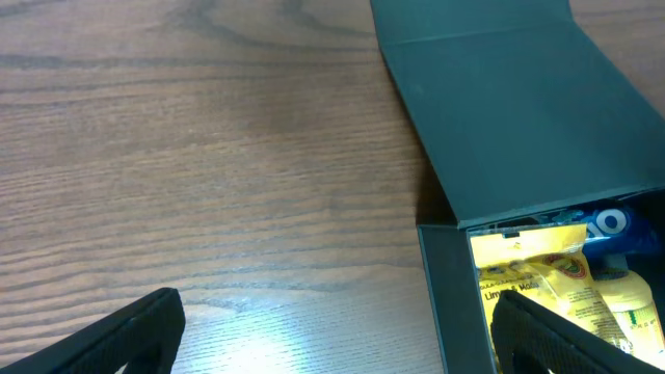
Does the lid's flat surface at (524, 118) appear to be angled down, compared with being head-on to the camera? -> no
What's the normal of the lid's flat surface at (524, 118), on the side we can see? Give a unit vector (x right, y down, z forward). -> x=0.01, y=-0.51, z=-0.86
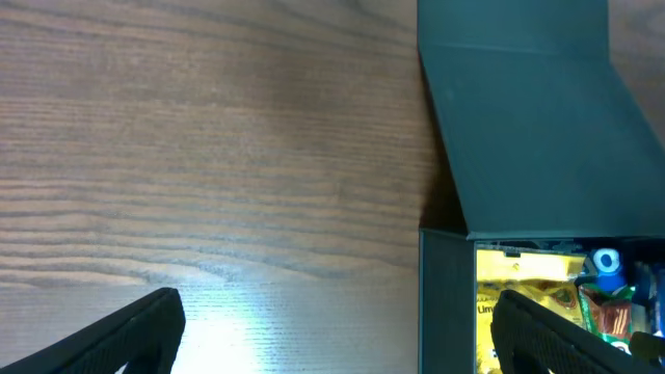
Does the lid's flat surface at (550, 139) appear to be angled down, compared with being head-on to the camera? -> no
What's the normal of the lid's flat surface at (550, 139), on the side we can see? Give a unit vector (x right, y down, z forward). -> x=0.13, y=-0.47, z=-0.87
